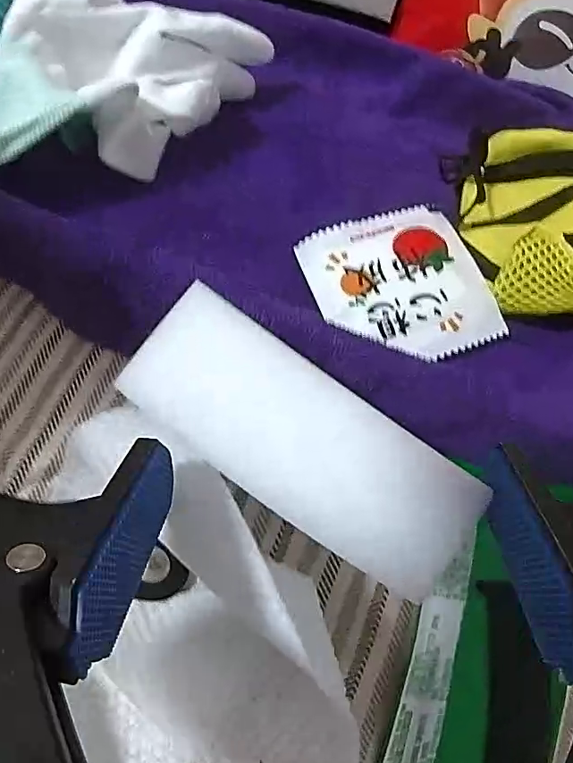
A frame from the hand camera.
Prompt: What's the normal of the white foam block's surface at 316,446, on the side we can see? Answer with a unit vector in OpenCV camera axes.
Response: (-0.17, -0.10, -0.98)

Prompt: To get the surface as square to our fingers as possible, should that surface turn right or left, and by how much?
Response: turn it 6 deg right

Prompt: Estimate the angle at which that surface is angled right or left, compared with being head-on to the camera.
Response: 7 deg left

